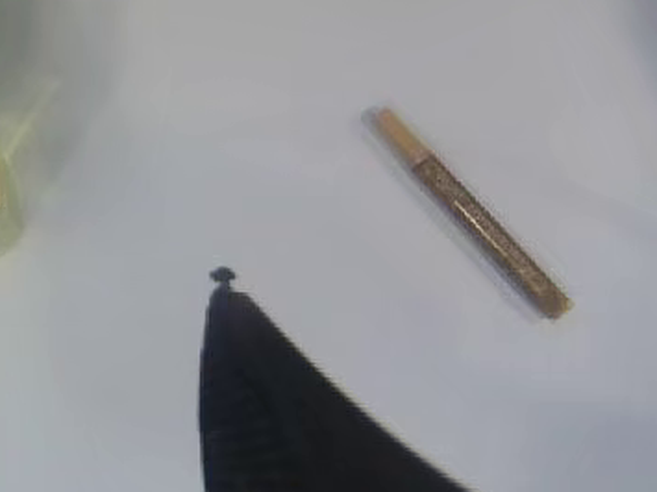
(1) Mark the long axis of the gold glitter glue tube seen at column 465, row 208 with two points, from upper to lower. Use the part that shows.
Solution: column 378, row 111 and column 561, row 315
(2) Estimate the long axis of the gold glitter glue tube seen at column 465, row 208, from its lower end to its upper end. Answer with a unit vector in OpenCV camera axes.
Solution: (-0.63, -0.78, -0.06)
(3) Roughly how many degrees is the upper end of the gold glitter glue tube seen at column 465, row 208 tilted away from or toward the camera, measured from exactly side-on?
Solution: 6 degrees toward the camera
